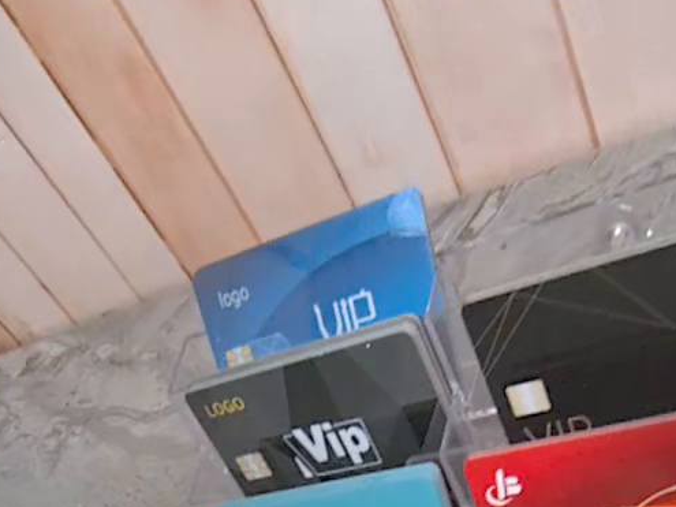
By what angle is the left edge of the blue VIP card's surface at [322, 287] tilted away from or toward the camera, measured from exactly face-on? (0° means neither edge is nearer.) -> away by 36°
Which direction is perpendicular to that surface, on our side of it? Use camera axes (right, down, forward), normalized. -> (-0.57, 0.05, -0.82)
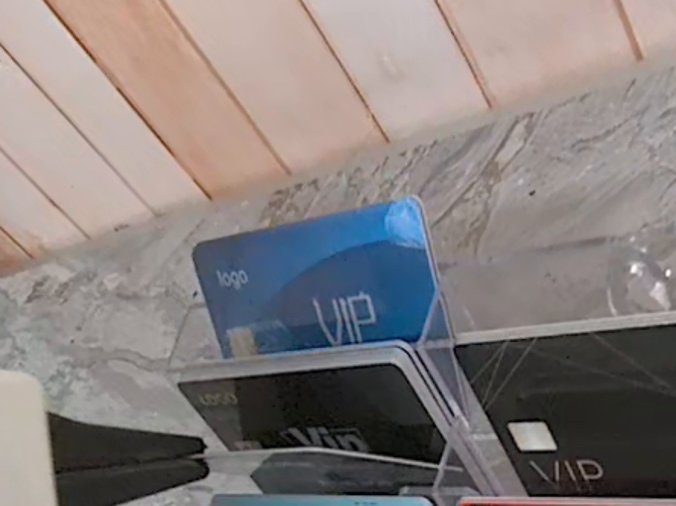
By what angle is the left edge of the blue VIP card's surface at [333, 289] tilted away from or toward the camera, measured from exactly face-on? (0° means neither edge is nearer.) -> away by 43°
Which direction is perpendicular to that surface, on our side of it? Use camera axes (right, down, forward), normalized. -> (-0.67, 0.04, -0.74)
